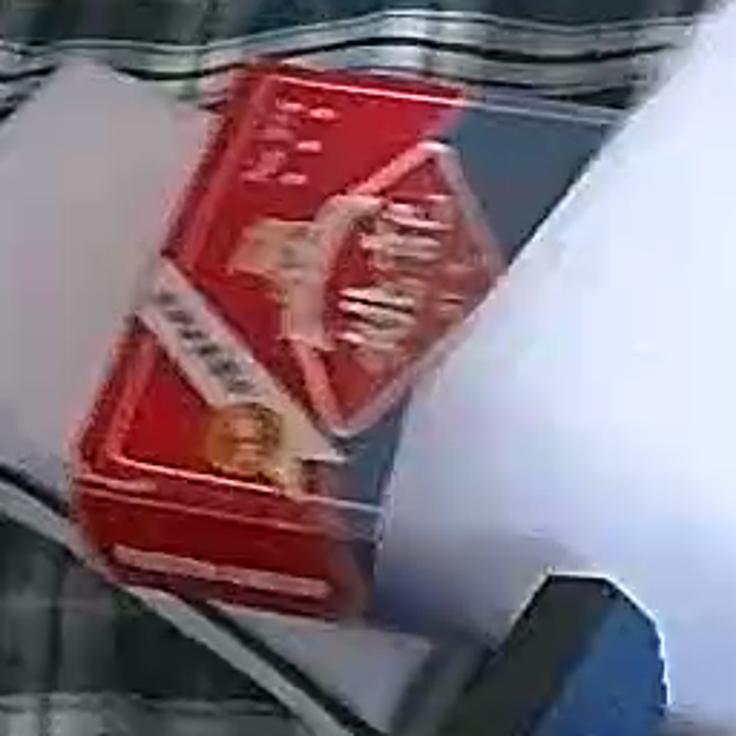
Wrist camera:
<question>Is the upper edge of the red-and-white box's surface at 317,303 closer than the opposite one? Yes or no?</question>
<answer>No</answer>
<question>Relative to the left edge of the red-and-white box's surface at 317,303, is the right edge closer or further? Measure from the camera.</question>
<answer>Closer</answer>
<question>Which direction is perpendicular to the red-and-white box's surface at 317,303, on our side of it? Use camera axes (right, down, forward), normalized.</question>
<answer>[-0.16, -0.61, -0.77]</answer>
